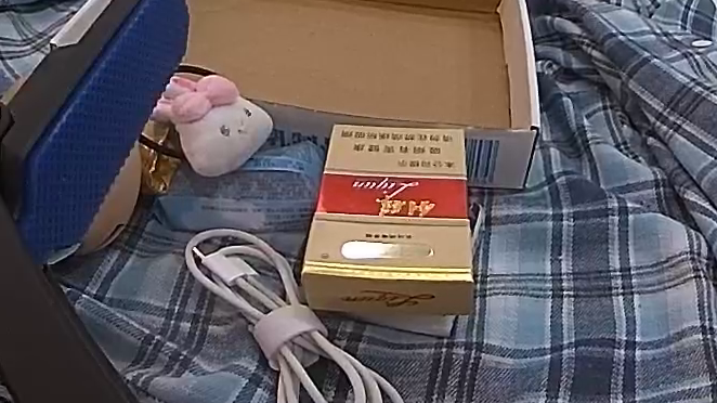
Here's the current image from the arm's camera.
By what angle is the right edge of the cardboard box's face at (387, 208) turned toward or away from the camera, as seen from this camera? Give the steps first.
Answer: Normal (right, down, forward): x=-0.06, y=-0.71, z=-0.70
Result: 3 deg toward the camera.
